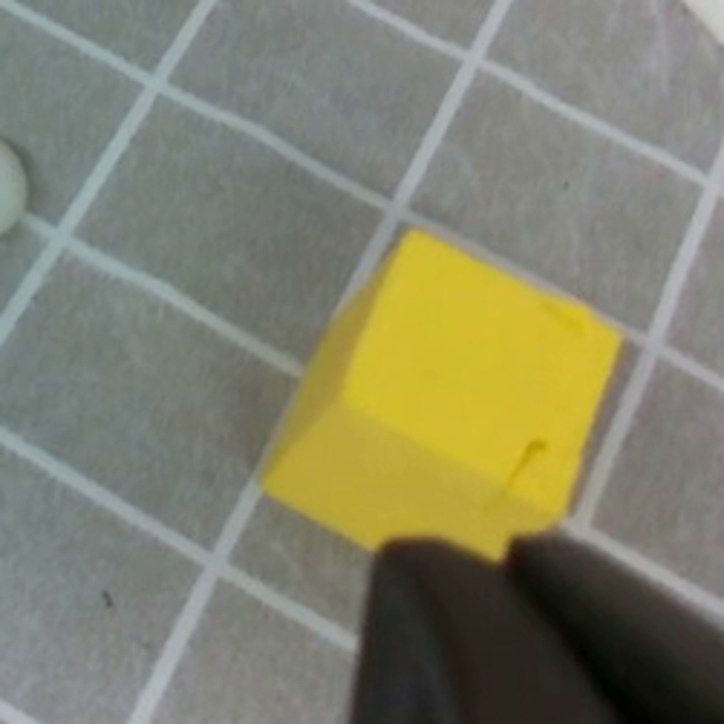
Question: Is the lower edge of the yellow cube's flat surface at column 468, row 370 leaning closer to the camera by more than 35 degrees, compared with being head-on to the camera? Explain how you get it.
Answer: Normal (right, down, forward): (0.38, -0.40, -0.83)
Result: No

